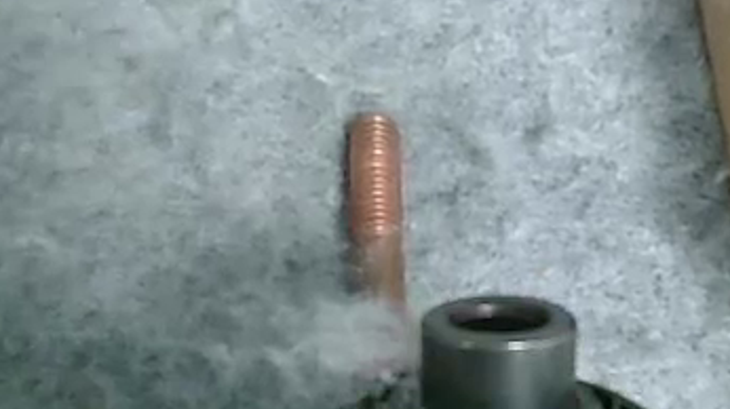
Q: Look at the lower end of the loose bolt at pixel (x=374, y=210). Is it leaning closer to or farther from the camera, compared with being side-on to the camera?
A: Closer to the camera
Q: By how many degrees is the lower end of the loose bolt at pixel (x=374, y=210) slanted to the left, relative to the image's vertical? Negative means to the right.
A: -3
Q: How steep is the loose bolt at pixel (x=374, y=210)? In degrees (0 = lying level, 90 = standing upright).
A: 2°
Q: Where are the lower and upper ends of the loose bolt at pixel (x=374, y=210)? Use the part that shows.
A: (x=380, y=307) and (x=369, y=112)
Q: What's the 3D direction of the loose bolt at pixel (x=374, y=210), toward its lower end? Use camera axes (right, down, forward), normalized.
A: [0.04, 0.91, -0.41]
